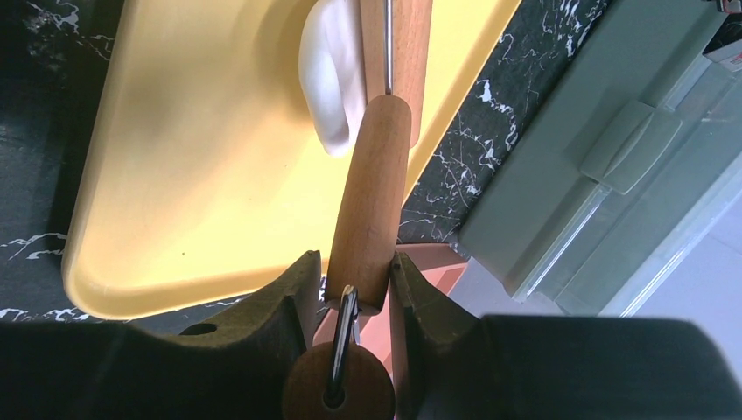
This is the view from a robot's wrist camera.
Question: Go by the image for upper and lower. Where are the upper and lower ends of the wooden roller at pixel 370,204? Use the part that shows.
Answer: 393,95 and 347,311

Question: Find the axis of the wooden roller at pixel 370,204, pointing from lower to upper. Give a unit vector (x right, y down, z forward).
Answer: x=0.19, y=-0.91, z=0.37

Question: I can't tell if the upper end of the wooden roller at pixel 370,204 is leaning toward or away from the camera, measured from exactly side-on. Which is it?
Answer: away

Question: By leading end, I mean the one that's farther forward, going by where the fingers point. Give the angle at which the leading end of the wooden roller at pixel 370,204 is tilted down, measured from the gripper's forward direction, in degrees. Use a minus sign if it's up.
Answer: -19

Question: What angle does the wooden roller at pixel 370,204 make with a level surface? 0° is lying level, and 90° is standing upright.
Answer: 33 degrees

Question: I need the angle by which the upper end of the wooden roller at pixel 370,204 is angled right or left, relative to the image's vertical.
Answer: right by 12 degrees

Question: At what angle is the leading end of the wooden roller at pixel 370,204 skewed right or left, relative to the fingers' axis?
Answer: right by 12 degrees

